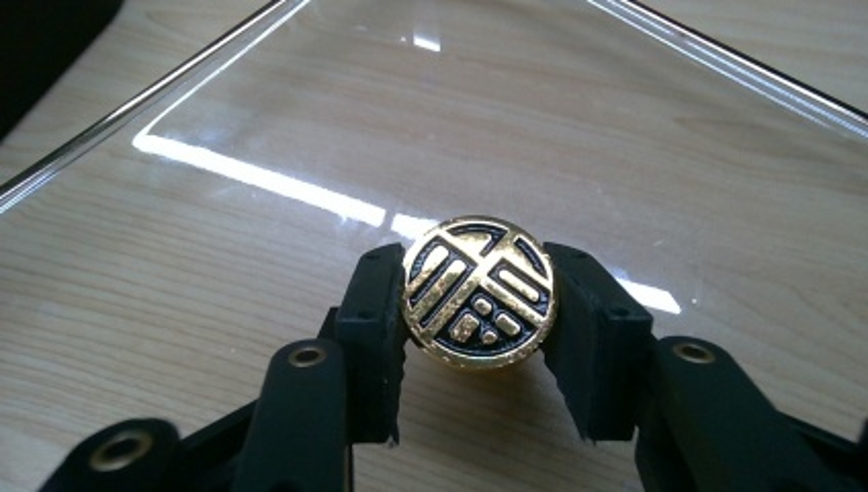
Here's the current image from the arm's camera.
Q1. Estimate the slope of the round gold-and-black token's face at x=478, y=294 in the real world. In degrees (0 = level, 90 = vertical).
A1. 5 deg.

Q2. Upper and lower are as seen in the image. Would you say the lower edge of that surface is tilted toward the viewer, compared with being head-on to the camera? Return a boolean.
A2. True

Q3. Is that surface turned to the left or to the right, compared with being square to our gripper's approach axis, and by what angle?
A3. 8 deg to the left.

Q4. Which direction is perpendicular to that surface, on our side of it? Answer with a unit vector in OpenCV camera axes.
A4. [-0.10, -0.37, -0.92]

